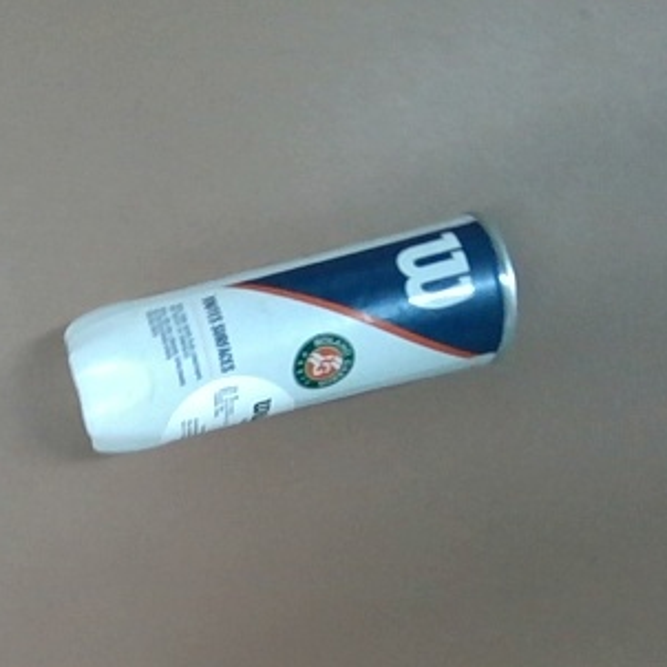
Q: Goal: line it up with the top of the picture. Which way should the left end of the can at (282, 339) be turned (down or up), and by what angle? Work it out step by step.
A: Ends: left (79, 401); right (513, 270)
Result: Turn it up by 17°
